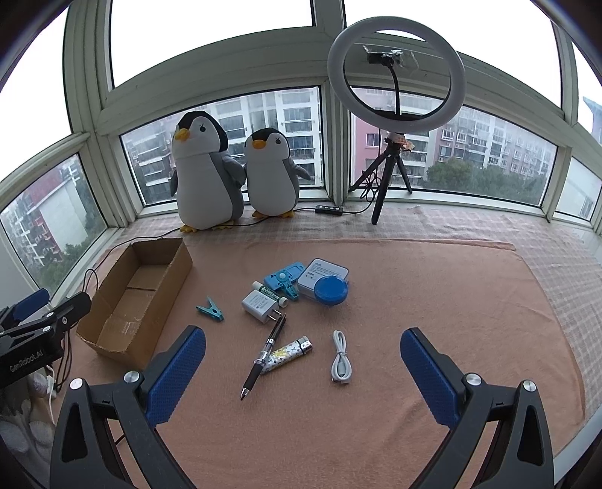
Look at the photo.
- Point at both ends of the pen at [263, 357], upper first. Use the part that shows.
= [284, 314] and [241, 400]
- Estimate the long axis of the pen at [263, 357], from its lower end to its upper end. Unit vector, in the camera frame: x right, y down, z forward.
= (0.32, -0.54, 0.78)
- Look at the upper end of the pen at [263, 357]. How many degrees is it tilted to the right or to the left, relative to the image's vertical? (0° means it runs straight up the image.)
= 27 deg to the right.
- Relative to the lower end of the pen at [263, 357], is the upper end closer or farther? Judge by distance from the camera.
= Farther.
